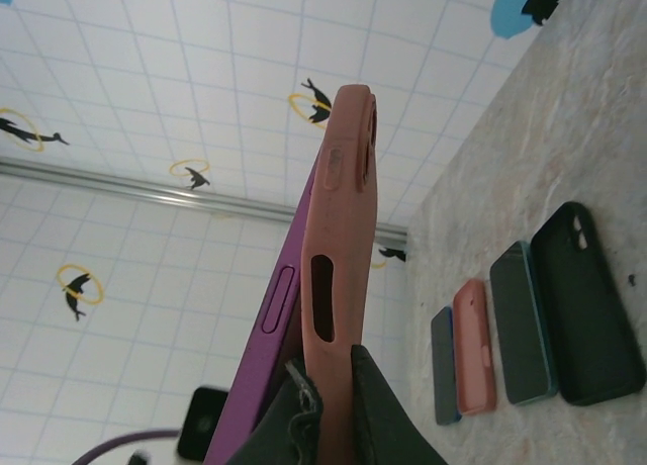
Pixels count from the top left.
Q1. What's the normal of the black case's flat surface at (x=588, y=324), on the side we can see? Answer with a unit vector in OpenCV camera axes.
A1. x=-0.98, y=-0.17, z=-0.04

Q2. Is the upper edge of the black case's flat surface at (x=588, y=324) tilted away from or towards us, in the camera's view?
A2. Away

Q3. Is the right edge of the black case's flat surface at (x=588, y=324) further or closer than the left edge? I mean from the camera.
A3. Closer

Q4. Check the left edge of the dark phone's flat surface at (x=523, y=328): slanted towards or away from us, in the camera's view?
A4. Away

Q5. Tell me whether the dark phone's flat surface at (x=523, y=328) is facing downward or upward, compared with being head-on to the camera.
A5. Up

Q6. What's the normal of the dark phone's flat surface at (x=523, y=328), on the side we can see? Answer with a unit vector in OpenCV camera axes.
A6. x=-0.99, y=-0.15, z=-0.04

